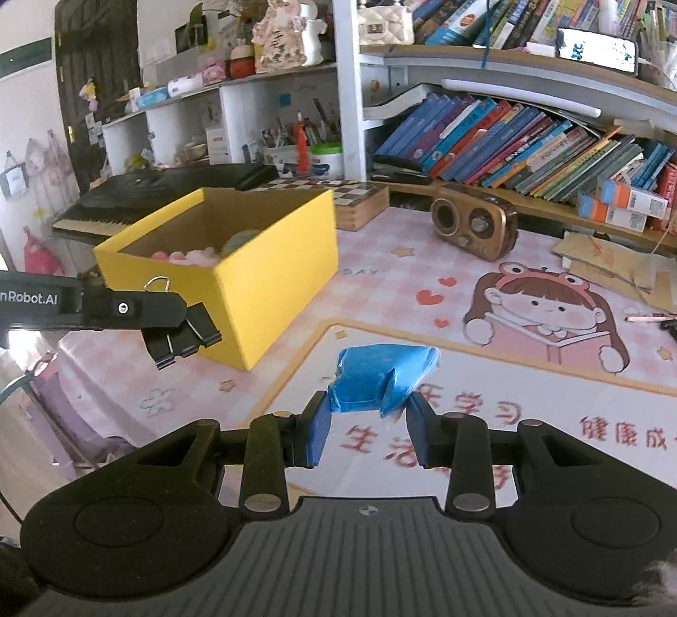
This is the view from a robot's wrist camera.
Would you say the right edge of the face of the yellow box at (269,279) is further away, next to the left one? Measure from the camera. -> yes
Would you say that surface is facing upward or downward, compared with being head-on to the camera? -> down
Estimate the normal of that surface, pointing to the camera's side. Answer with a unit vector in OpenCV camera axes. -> (0.90, 0.19, -0.39)
